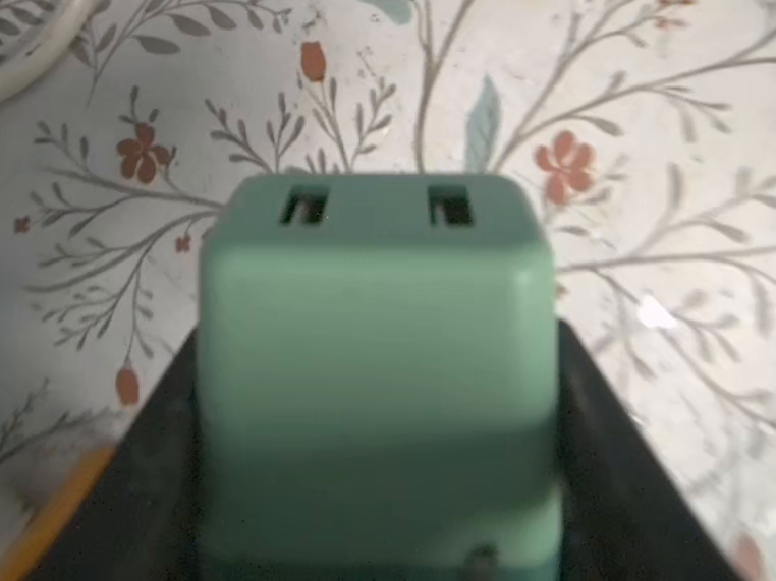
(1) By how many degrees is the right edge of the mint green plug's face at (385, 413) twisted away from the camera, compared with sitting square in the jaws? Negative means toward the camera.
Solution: 1
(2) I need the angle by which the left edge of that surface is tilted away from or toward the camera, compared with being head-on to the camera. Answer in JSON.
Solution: {"direction": "toward", "degrees": 2}
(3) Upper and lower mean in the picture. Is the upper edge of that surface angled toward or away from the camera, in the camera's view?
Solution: Toward.
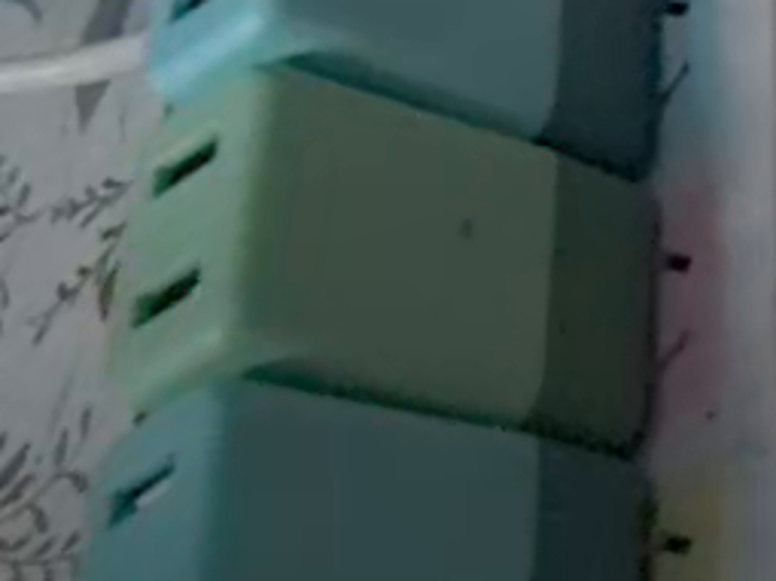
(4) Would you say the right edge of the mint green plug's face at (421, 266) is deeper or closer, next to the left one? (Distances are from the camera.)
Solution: Deeper.
